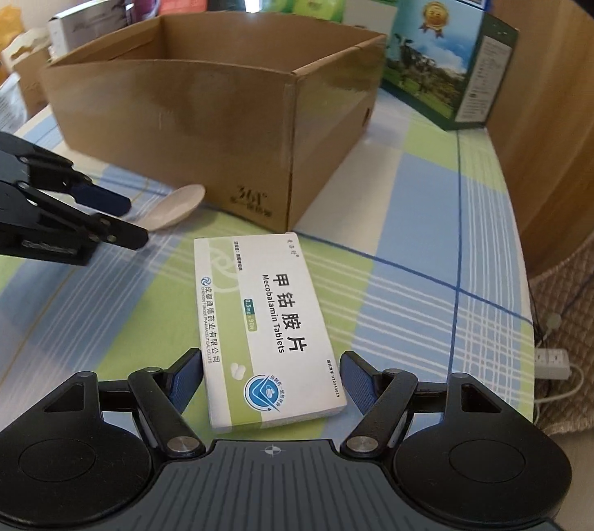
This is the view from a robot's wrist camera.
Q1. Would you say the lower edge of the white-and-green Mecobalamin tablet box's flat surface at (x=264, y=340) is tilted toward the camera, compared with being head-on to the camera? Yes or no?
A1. yes

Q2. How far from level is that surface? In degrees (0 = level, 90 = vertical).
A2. 6°

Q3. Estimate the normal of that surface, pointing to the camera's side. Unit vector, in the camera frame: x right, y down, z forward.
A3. [0.17, -0.61, -0.78]

